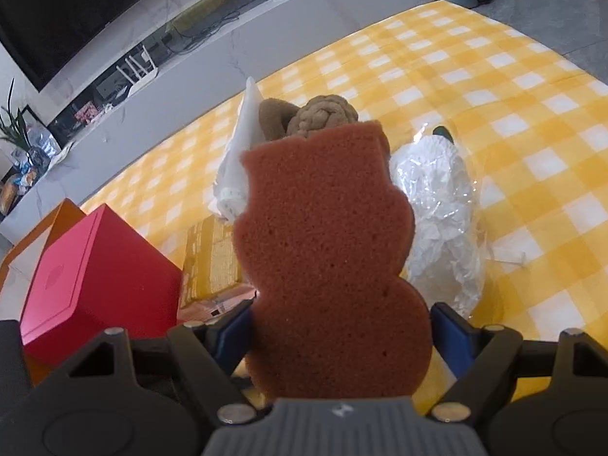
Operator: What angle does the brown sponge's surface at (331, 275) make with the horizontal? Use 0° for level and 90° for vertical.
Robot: 33°
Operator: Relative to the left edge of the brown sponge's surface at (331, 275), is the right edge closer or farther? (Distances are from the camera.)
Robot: closer
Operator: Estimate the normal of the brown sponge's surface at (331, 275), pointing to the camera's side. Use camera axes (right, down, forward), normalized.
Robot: [-0.26, -0.13, -0.96]
